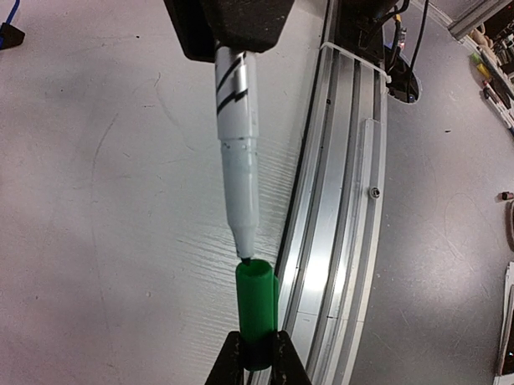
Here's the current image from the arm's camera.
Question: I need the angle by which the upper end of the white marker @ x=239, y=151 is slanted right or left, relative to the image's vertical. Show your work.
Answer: Ends: upper x=234, y=44; lower x=245, y=259
Result: 3 degrees left

